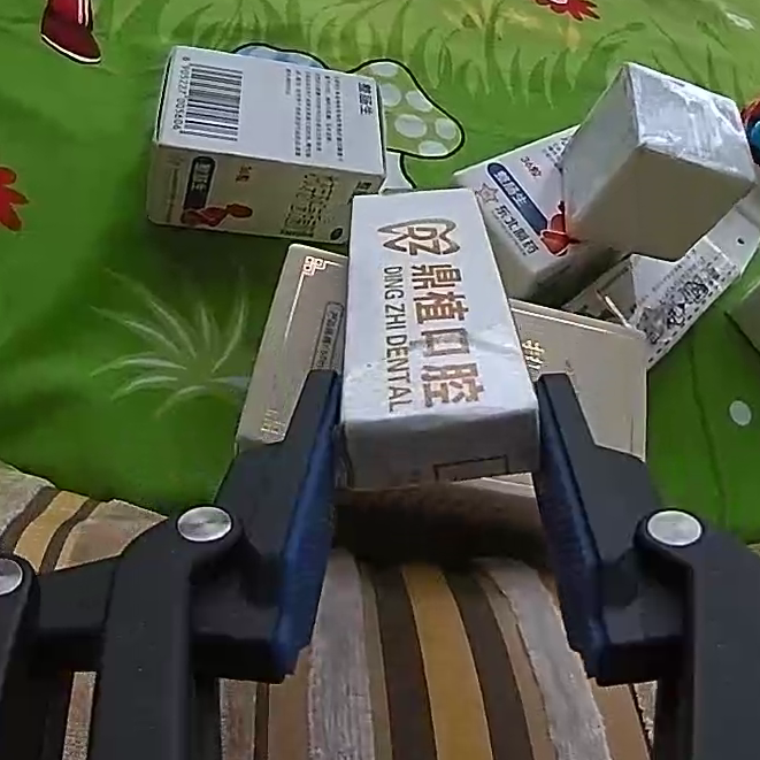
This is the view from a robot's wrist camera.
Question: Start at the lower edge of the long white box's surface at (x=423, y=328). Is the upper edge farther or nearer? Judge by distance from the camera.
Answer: farther

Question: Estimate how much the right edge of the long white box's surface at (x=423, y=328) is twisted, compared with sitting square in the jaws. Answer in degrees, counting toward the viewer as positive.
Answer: 4

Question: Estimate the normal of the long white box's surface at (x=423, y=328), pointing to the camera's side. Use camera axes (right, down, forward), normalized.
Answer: [-0.11, -0.75, -0.65]

